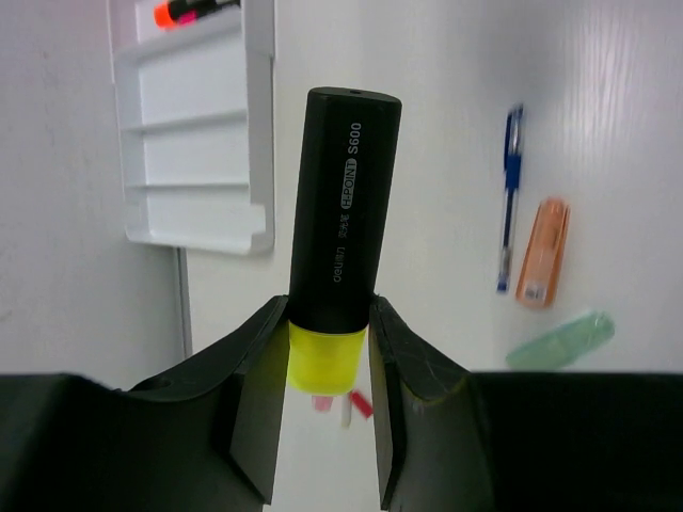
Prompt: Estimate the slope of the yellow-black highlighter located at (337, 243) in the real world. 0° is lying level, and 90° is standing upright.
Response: 10 deg.

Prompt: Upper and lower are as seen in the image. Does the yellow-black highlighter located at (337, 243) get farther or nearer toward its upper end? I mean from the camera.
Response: Nearer.

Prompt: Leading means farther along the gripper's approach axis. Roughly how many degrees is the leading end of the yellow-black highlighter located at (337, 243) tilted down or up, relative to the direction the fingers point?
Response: Up by 66 deg.

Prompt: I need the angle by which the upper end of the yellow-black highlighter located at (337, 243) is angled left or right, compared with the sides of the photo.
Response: Right by 7 deg.

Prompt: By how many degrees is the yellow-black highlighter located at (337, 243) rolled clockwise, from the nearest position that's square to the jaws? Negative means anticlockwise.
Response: 8

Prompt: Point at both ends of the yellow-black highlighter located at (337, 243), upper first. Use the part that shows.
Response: (356, 89) and (318, 394)

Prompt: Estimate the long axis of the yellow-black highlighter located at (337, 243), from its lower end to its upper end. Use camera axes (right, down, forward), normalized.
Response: x=0.12, y=-0.90, z=-0.43

